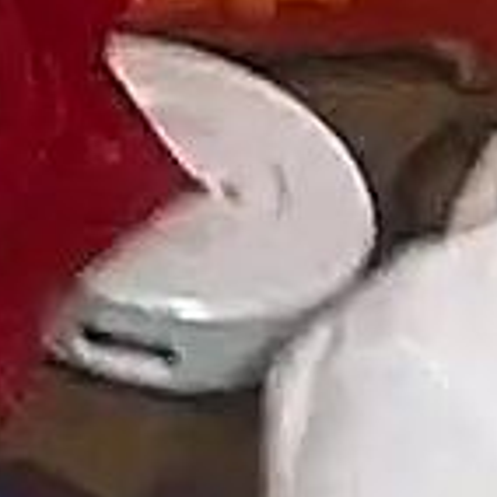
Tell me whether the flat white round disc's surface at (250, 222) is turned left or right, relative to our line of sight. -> right
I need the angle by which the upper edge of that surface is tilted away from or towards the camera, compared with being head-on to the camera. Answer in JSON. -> {"direction": "away", "degrees": 52}
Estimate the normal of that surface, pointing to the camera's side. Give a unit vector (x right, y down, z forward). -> [0.28, -0.75, -0.60]
